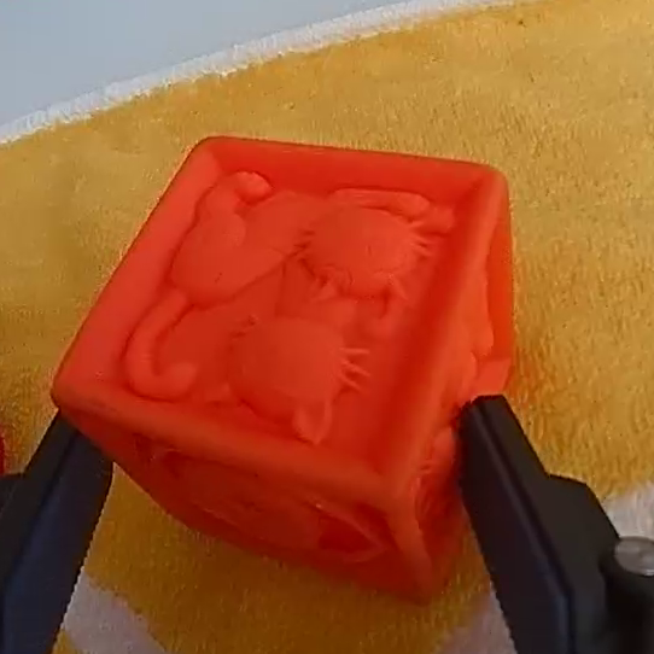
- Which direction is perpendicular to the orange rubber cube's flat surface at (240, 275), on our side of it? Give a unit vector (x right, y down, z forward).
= [-0.15, -0.52, -0.84]
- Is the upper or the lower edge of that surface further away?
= the upper edge
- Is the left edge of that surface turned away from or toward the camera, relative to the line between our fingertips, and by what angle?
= 12° away from the camera
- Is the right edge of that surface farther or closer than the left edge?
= closer
